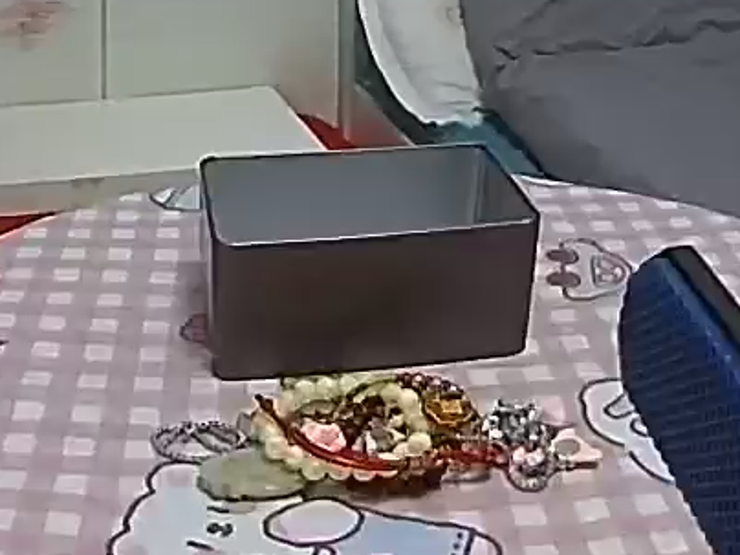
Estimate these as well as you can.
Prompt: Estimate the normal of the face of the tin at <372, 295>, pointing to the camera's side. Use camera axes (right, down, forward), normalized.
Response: (0.21, 0.47, -0.86)

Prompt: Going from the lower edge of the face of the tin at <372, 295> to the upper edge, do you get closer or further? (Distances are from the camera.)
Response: closer

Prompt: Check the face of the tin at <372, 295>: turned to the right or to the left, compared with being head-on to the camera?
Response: to the right

